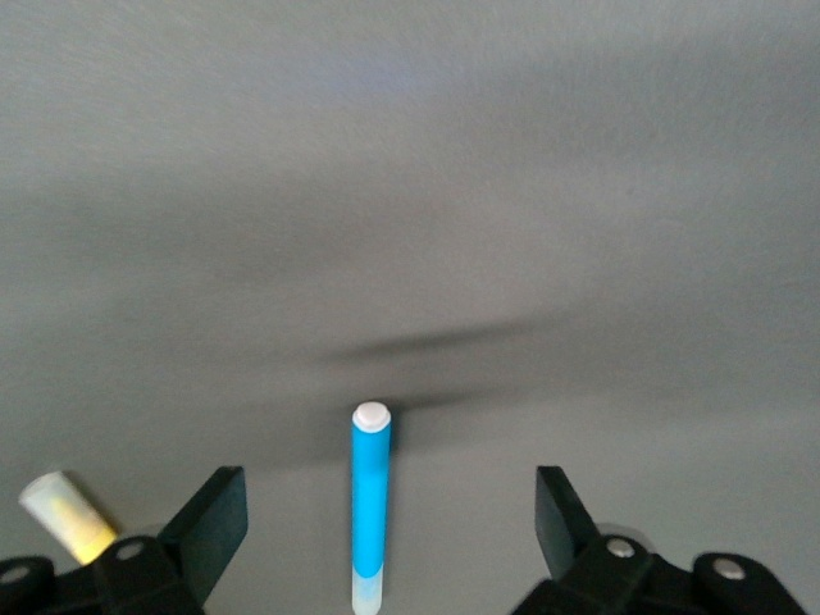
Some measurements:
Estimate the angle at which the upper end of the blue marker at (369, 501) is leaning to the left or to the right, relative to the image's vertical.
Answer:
to the right by 2 degrees
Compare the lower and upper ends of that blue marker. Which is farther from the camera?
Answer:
the lower end
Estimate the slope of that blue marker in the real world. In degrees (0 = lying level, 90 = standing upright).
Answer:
3 degrees
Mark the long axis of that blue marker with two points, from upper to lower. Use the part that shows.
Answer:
(372, 402) and (366, 614)
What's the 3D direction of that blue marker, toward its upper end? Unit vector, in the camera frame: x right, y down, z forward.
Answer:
[0.06, -0.87, -0.49]
